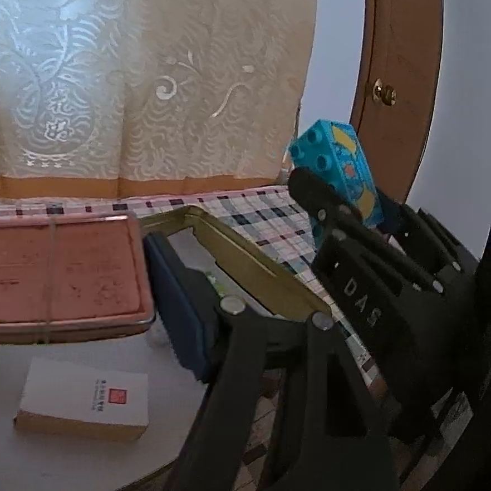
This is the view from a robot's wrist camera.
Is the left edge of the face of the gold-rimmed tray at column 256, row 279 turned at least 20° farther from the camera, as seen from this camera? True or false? true
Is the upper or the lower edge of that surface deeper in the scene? lower
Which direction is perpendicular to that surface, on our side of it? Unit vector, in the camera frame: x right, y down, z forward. x=-0.59, y=0.32, z=-0.74
